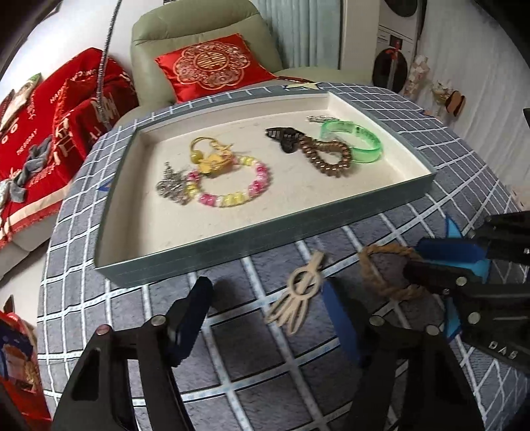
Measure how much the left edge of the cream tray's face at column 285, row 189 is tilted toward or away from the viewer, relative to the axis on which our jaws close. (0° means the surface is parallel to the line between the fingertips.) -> away from the viewer by 2 degrees
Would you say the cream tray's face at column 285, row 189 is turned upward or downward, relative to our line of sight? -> upward
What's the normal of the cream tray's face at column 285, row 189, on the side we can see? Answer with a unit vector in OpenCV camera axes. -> (-0.04, -0.62, -0.79)
